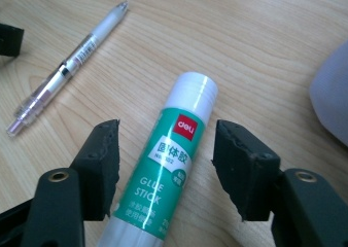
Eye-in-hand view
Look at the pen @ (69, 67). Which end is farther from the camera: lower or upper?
Upper
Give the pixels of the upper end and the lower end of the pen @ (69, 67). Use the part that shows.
(128, 2) and (8, 134)
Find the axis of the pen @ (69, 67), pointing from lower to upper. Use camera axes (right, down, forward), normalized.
x=0.42, y=-0.78, z=0.46
